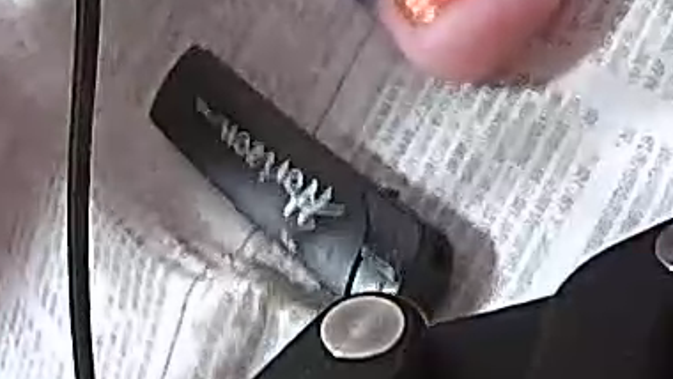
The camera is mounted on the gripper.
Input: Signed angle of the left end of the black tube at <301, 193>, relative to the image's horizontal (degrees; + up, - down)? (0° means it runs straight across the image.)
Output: 37
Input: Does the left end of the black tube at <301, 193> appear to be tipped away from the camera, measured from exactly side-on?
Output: yes
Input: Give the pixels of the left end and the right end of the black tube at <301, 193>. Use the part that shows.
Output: <162, 80> and <449, 295>
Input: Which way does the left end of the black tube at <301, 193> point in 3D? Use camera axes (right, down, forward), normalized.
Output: (-0.64, -0.42, 0.64)
